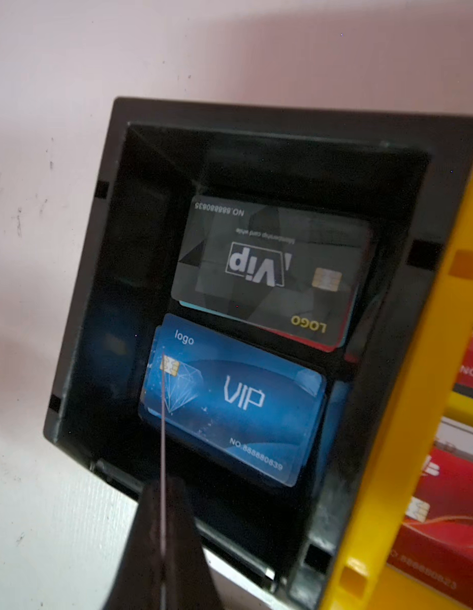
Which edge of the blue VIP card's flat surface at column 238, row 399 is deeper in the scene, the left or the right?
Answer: the left edge
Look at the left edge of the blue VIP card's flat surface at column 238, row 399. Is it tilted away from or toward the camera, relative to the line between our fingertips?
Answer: away from the camera
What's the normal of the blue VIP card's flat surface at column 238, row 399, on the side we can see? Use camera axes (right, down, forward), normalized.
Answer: [-0.29, 0.02, -0.96]
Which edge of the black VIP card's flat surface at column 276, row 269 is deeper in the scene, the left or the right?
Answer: the left edge
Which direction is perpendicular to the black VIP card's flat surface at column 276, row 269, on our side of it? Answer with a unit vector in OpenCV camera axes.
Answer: [-0.26, 0.01, -0.97]
